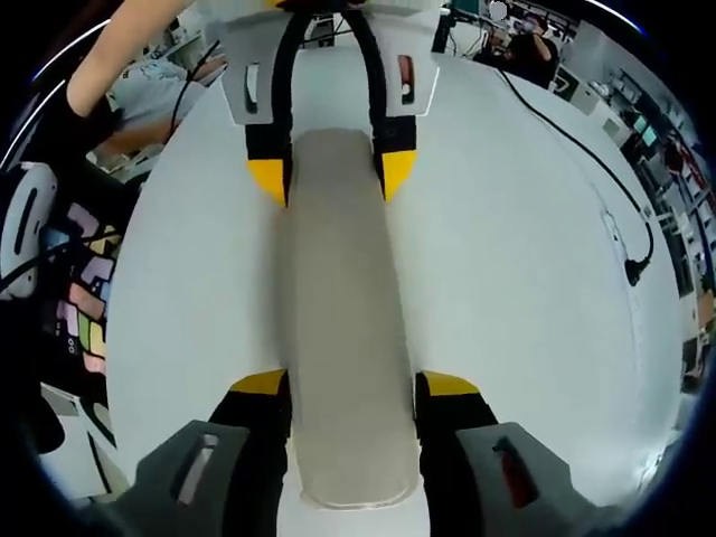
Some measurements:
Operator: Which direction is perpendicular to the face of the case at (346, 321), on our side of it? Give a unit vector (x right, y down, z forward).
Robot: x=0.06, y=-0.43, z=-0.90
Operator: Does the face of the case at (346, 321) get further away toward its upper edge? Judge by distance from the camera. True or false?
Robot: True.
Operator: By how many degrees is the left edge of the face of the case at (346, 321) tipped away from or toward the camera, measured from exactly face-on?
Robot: 1° toward.
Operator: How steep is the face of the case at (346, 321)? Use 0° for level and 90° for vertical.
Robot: 5°.
